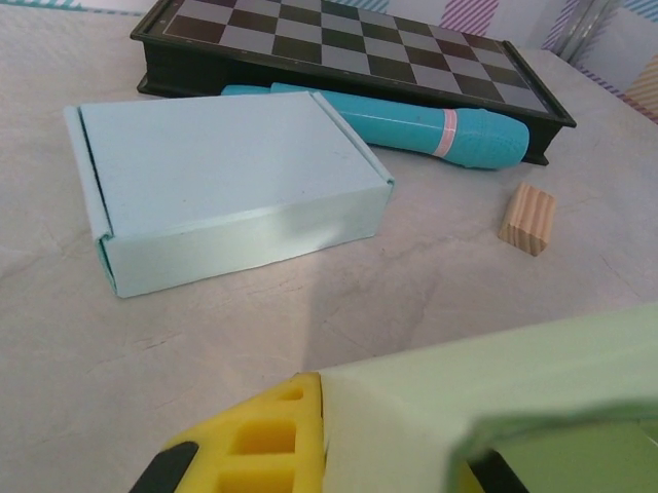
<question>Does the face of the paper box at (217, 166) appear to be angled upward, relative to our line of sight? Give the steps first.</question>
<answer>Normal (right, down, forward): x=0.22, y=-0.66, z=-0.72
Result: Yes.</answer>
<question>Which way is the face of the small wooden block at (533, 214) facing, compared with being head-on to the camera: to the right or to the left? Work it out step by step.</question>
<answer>Normal (right, down, forward): x=0.20, y=-0.67, z=-0.72
Result: To the right.</answer>
